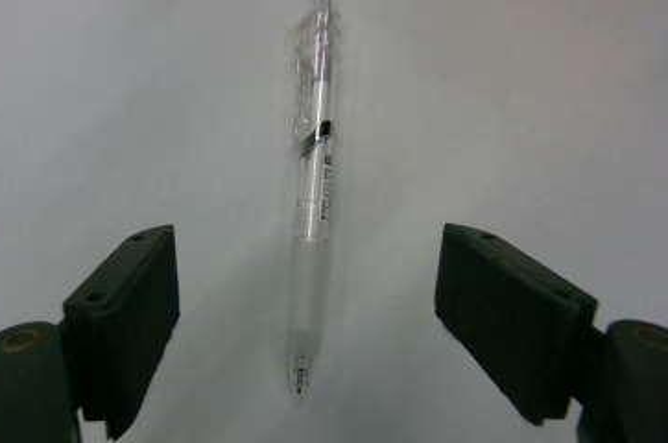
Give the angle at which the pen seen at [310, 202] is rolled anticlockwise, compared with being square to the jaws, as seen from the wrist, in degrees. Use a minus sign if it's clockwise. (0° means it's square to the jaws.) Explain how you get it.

Ends: upper [318, 0]; lower [302, 394]
Axis, lower to upper (right, down, forward): (0.03, -0.99, 0.14)
Fingers: (-0.13, -0.30, 0.94)
Result: -3

